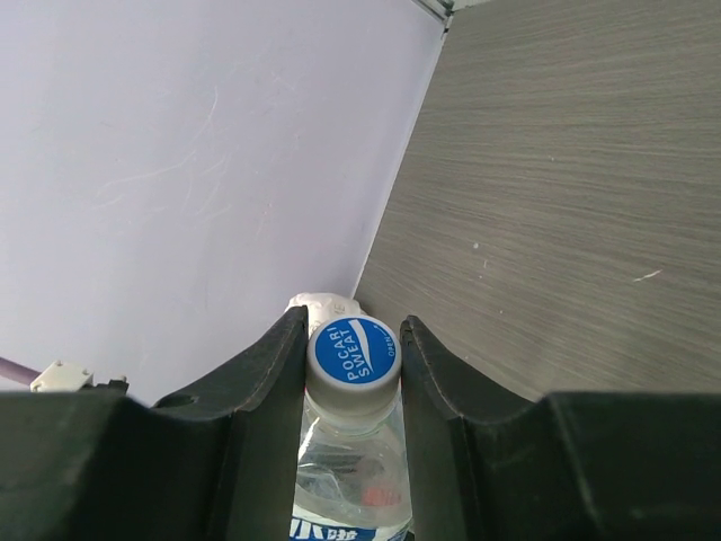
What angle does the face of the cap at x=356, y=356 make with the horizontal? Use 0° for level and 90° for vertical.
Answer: 60°
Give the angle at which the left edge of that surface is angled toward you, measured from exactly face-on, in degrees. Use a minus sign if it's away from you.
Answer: 5
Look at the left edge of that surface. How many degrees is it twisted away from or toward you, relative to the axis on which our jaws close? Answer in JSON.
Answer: {"direction": "toward", "degrees": 4}
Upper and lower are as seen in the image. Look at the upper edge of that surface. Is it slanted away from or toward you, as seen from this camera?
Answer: away
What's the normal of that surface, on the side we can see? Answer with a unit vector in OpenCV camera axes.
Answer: [0.08, -0.68, -0.73]
